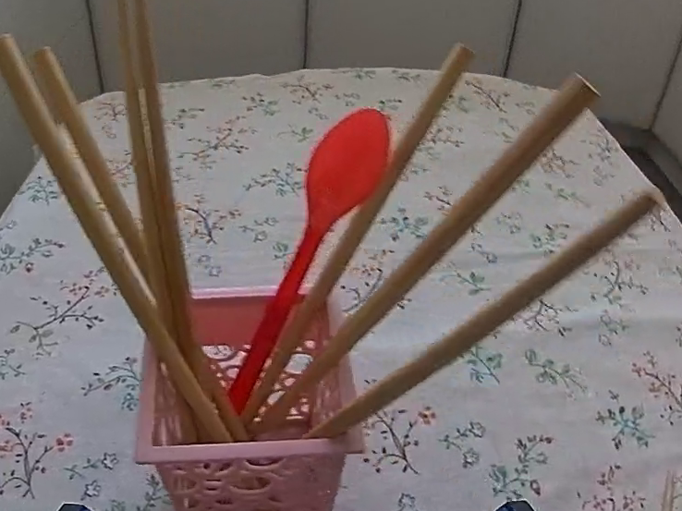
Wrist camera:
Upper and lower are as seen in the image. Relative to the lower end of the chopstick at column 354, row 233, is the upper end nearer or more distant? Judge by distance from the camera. nearer
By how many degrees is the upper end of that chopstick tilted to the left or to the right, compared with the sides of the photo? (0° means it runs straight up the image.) right by 31°
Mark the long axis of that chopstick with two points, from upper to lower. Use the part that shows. column 468, row 48 and column 241, row 421
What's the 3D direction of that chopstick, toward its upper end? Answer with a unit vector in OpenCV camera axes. x=0.51, y=-0.84, z=-0.17
